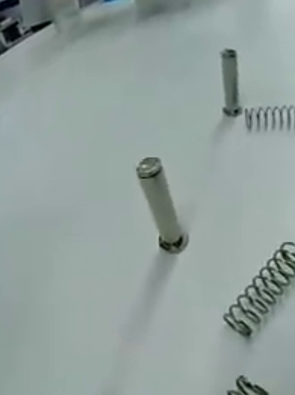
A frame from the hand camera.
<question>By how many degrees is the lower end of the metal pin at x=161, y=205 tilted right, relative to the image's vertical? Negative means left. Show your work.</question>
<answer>Ends: lower x=177, y=252; upper x=146, y=158
Result: 18</answer>
